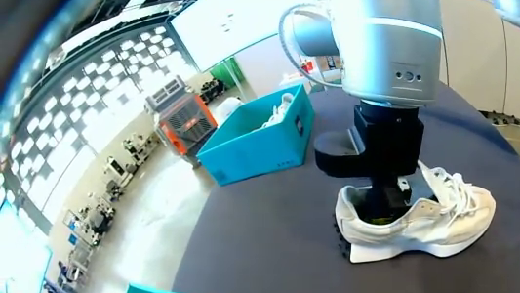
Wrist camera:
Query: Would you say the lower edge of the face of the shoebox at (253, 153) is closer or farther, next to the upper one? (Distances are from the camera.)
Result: Farther.
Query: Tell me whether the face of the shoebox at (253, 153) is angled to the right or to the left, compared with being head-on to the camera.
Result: To the left.
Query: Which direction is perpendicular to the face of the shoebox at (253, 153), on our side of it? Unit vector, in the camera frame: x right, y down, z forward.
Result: (-0.24, 0.57, -0.79)
